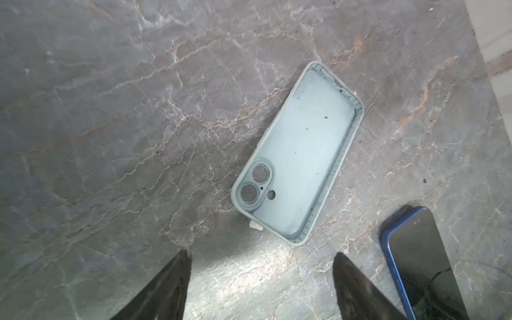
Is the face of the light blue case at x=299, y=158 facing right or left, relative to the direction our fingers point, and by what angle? 19° right
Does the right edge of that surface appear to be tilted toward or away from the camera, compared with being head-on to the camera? away
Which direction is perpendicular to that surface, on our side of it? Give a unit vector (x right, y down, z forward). x=0.25, y=-0.10, z=-0.96
